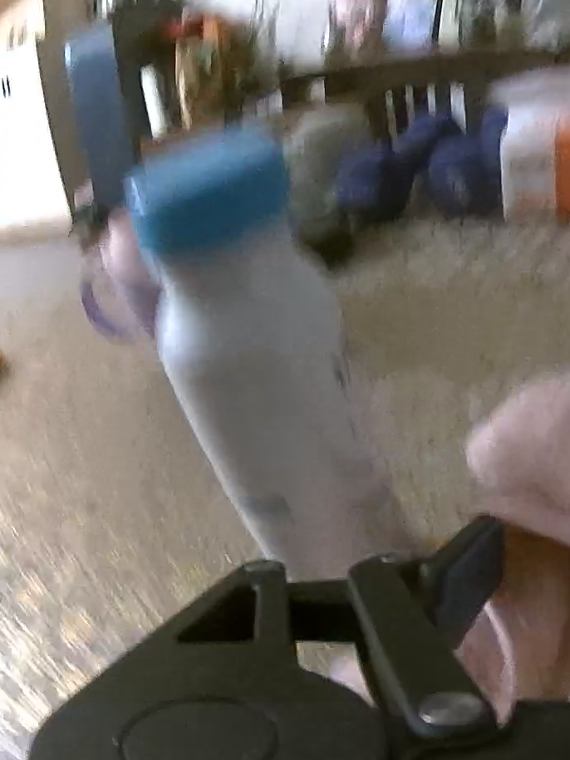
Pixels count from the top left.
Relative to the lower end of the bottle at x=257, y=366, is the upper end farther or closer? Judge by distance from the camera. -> closer
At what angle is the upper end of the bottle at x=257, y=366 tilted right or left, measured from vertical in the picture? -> left by 18 degrees
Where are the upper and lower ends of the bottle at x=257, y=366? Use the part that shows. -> x=202, y=137 and x=347, y=585
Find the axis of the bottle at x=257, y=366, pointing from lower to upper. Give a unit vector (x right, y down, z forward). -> (-0.30, -0.86, -0.42)
